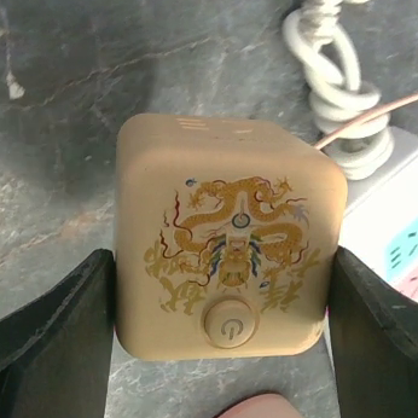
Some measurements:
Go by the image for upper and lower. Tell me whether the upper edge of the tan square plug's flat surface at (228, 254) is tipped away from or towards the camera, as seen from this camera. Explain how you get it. Normal (right, down, forward): x=0.14, y=0.28, z=-0.95
Result: Towards the camera
